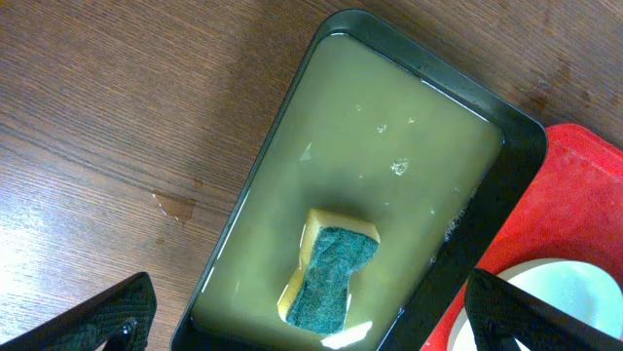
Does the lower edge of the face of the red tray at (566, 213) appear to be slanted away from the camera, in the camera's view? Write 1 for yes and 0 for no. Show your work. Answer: Normal (right, down, forward): (0.16, 0.27, -0.95)
Result: 1
